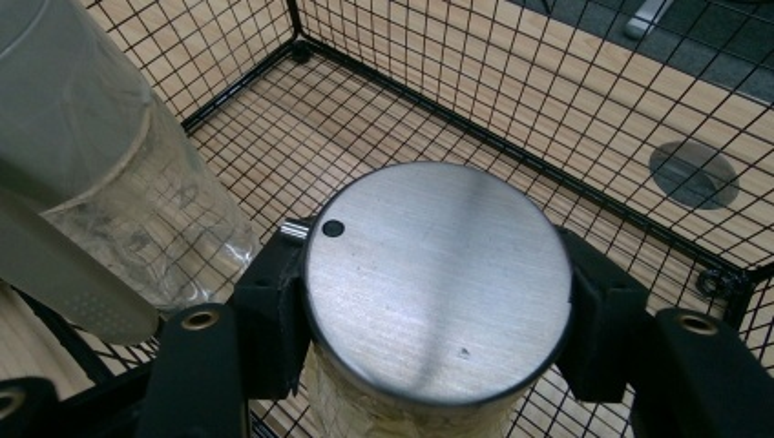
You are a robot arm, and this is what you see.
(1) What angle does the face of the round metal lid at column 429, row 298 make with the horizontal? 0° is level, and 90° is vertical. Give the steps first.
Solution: Normal (right, down, forward): x=0.05, y=-0.58, z=-0.81
Up: x=-0.04, y=-0.48, z=-0.88
Result: 9°
